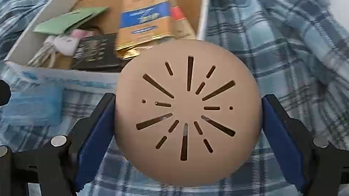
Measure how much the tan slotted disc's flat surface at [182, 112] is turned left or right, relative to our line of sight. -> 2° right
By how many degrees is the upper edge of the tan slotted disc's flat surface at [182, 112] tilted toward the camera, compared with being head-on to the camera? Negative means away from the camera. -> -9
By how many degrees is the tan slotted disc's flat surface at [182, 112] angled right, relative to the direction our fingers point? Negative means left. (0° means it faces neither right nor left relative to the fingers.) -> 4
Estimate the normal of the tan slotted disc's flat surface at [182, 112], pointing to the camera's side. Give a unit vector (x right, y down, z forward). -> [0.00, -0.23, -0.97]
